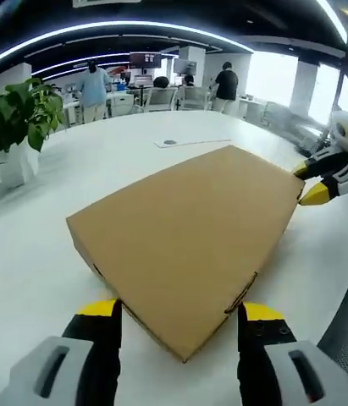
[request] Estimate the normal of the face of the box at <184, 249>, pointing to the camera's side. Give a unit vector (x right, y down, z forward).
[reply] [0.04, -0.77, -0.64]
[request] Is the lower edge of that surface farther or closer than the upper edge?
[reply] Closer
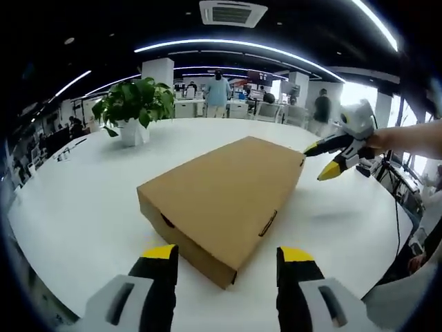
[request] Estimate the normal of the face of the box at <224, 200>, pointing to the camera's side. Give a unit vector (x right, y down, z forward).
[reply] [0.07, -0.87, -0.48]
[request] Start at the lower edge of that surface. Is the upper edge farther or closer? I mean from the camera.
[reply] Farther
